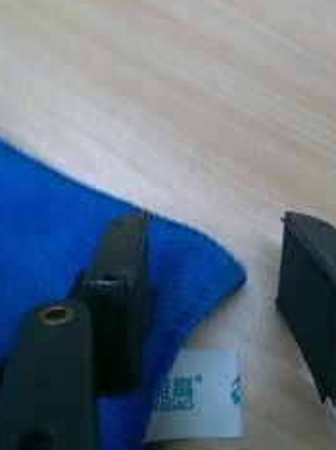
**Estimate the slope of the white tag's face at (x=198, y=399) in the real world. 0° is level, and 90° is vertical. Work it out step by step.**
Normal (right, down, forward): (-0.07, -0.37, -0.93)
Up: (-0.08, -0.37, -0.93)
Result: 1°

